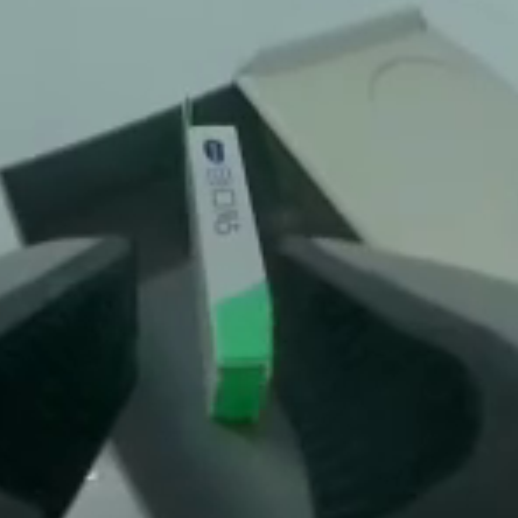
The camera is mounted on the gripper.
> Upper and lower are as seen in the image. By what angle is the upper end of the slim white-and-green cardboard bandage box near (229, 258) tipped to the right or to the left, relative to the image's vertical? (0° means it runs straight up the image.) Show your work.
Ends: upper (208, 104); lower (252, 424)
Result: 8° left
